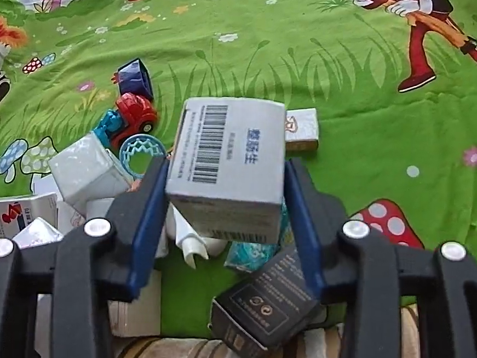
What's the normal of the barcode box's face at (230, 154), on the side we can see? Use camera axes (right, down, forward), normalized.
[0.03, -0.43, -0.90]

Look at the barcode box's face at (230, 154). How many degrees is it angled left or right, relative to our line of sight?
0°

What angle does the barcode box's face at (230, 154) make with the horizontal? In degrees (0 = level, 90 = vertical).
15°

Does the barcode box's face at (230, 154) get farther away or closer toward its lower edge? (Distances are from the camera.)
closer

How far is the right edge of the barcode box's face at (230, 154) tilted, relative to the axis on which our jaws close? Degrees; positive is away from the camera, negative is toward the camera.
0

